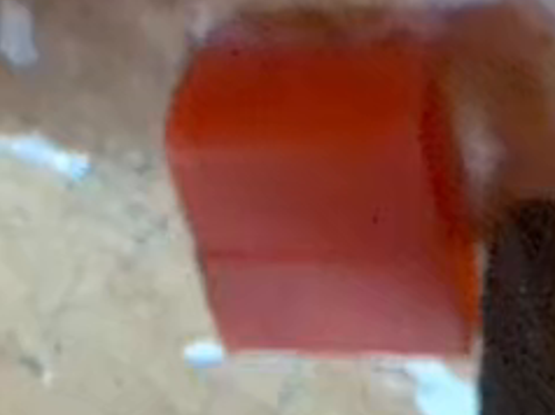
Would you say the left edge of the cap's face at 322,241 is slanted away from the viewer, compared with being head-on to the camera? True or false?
true
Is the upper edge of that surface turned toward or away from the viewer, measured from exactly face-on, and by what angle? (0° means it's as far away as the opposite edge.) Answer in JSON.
{"direction": "toward", "degrees": 49}
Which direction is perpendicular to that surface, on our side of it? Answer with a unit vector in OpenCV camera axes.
x=-0.15, y=0.74, z=-0.65
